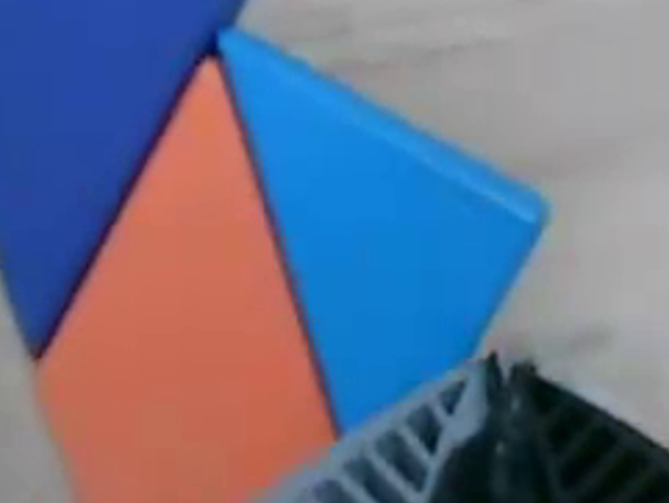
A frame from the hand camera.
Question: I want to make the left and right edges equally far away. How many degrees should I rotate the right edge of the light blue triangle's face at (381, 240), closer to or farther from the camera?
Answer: Turn it farther from the camera by 6 degrees.

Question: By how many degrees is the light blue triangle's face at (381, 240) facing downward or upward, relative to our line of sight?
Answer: Down by 16 degrees.

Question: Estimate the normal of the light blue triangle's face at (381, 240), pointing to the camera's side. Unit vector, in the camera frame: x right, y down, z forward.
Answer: x=-0.14, y=0.29, z=-0.95

